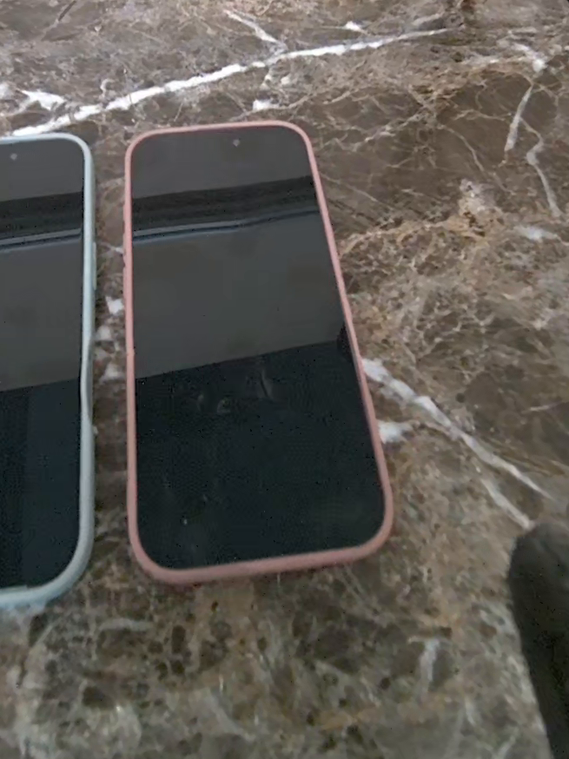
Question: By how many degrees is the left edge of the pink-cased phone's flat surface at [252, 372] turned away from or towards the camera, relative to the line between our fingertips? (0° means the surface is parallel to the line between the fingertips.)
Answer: 2° towards the camera

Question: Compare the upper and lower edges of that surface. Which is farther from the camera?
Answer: the upper edge

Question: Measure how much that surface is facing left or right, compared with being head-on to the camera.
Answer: 5° right

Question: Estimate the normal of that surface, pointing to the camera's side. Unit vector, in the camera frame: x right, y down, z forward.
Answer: x=0.12, y=-0.35, z=-0.93

